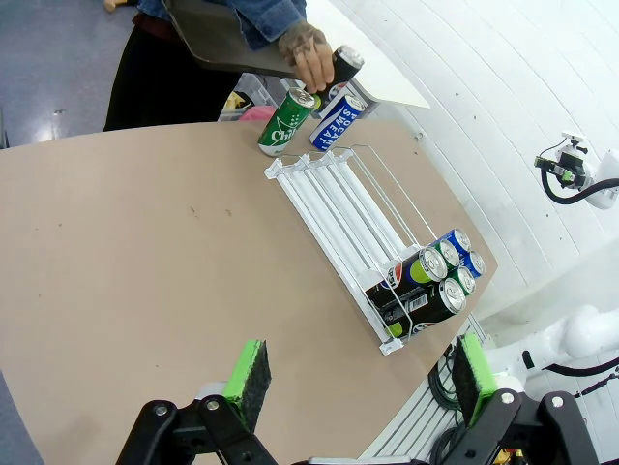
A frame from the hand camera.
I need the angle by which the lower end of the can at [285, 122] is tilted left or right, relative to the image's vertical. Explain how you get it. Ends: lower [265, 153]; upper [306, 91]
Result: 33 deg left
